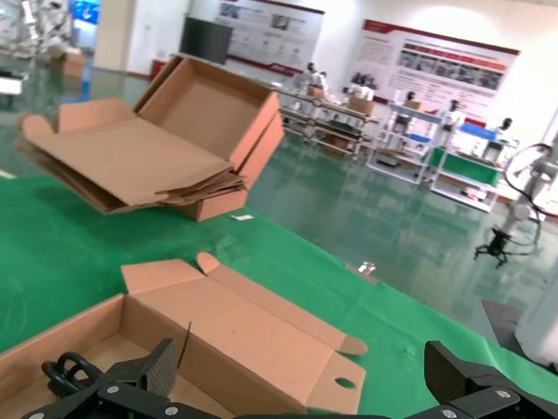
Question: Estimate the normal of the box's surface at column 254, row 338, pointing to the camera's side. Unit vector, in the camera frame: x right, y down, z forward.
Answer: [0.39, -0.92, -0.08]

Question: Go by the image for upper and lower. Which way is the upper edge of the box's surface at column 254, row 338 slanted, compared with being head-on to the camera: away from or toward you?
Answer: away

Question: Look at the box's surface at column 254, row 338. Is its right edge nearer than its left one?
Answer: no

